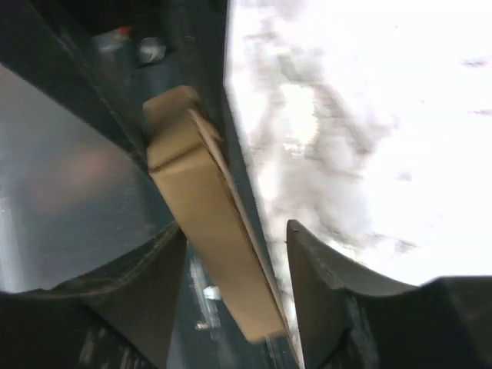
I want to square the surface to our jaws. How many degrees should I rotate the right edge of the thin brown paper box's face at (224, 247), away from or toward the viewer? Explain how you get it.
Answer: Normal (right, down, forward): (0.16, 0.55, -0.82)
Line between the fingertips: (1.00, -0.01, -0.01)
Result: turn it toward the viewer by 9°
